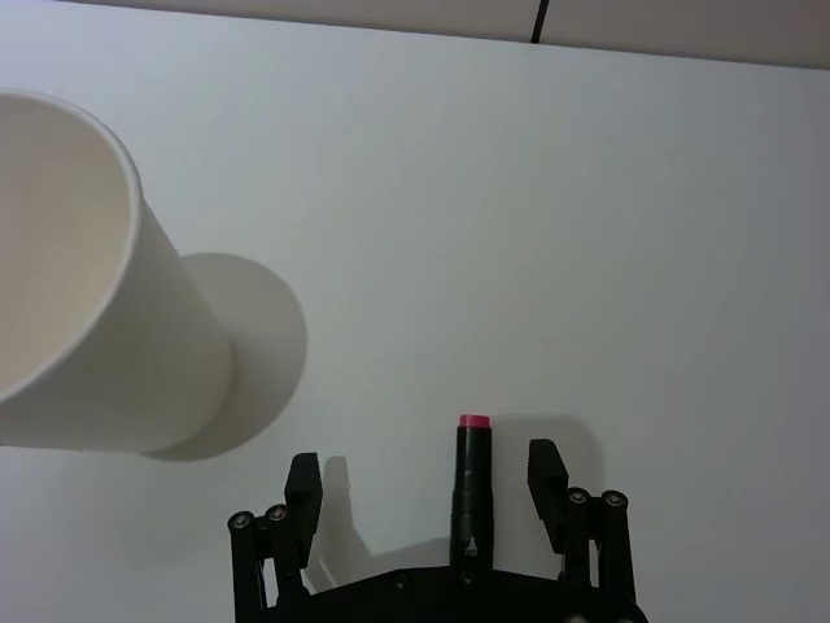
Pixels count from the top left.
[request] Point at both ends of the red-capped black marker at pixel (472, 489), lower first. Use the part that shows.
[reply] (471, 571) and (474, 415)
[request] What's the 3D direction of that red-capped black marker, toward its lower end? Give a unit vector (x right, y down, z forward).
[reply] [-0.06, 0.93, -0.36]
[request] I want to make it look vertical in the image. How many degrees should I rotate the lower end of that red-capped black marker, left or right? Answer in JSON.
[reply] {"turn": "right", "degrees": 1}
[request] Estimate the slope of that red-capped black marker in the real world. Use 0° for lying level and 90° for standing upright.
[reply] 3°
